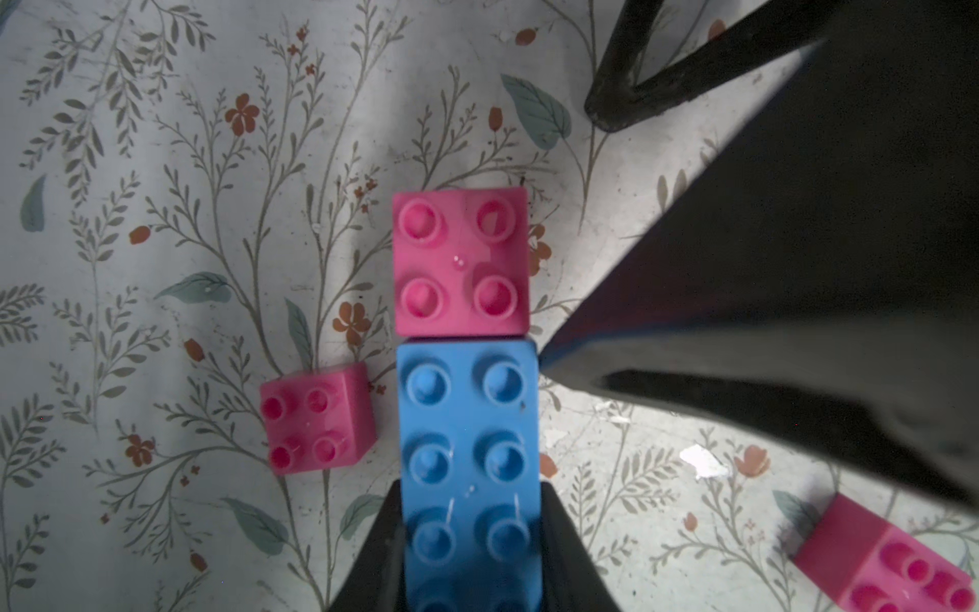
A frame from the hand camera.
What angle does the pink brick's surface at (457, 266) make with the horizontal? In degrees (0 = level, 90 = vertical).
5°.
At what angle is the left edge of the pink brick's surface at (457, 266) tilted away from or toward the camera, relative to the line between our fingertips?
0°.
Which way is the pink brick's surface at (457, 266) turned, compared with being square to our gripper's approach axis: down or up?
Up.
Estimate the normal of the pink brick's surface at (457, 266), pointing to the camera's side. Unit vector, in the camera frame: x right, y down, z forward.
[0.01, -0.04, -1.00]
